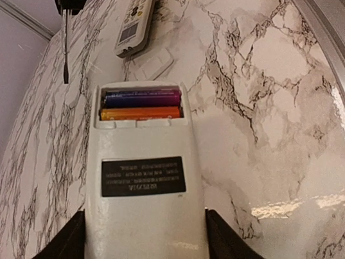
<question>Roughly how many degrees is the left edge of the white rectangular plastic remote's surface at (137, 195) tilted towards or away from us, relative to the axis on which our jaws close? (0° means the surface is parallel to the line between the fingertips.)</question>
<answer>Towards by 1°.</answer>
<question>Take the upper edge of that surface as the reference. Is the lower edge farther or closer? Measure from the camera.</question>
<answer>Closer.</answer>
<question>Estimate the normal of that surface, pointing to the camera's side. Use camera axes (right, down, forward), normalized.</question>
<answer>(0.10, -0.48, -0.87)</answer>
